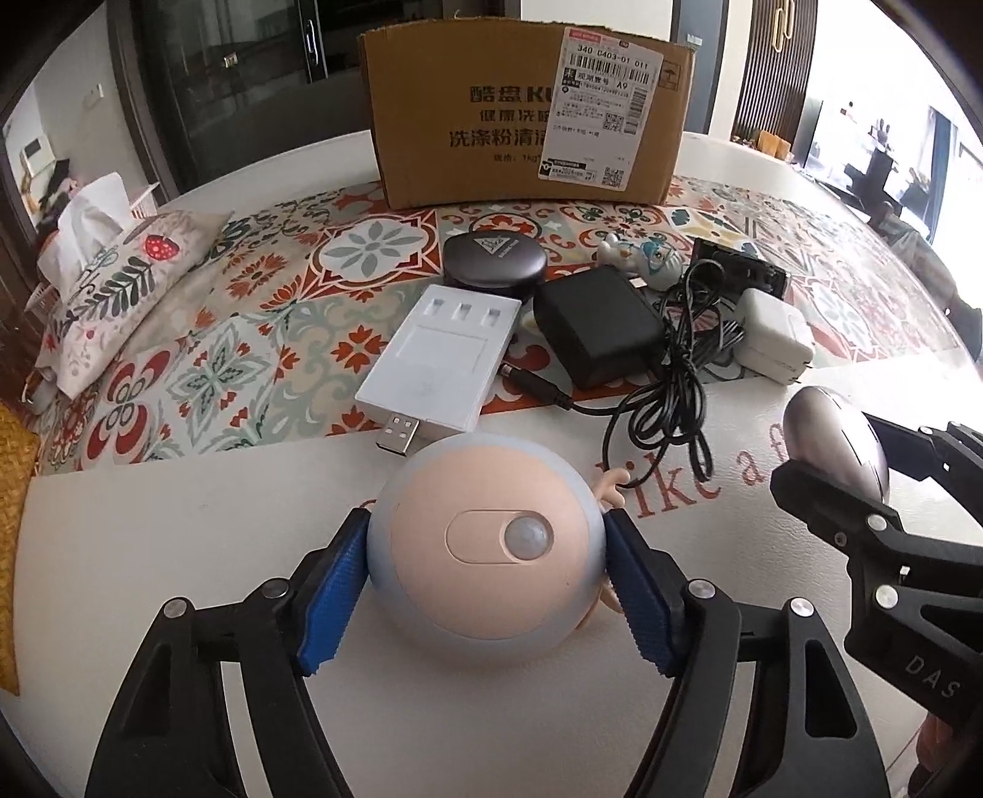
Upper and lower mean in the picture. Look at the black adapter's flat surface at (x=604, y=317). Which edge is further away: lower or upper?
Upper.
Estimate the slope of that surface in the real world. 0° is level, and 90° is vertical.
8°.
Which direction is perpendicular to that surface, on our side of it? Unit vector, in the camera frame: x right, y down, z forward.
[-0.09, -0.48, -0.87]
